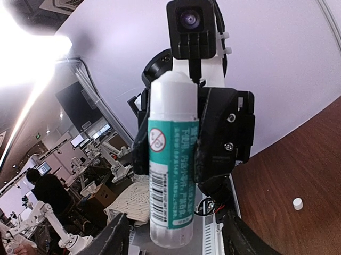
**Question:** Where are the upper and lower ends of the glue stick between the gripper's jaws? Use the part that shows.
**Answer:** (172, 70) and (172, 247)

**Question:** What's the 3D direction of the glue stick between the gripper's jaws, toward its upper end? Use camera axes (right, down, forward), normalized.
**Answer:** [0.00, -1.00, -0.08]

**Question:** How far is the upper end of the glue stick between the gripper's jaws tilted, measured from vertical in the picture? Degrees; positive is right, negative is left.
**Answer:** 0

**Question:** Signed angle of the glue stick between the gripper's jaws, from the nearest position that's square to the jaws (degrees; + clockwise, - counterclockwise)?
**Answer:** 1

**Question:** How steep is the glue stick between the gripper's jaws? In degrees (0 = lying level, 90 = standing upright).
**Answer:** 53°

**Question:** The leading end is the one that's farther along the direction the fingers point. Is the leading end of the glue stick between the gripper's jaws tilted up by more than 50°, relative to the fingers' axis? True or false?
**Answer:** true

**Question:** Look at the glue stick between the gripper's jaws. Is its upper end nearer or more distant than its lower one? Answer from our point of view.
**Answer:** nearer

